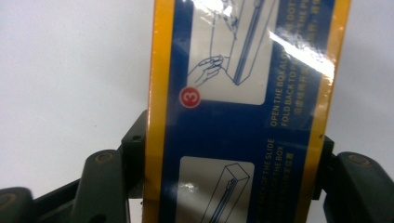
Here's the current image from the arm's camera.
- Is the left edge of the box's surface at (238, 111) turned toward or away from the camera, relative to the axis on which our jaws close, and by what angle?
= away from the camera by 5 deg
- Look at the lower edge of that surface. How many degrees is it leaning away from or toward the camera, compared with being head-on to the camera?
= away from the camera by 10 deg
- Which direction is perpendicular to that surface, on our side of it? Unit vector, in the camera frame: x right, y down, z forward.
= x=-0.07, y=0.17, z=-0.98
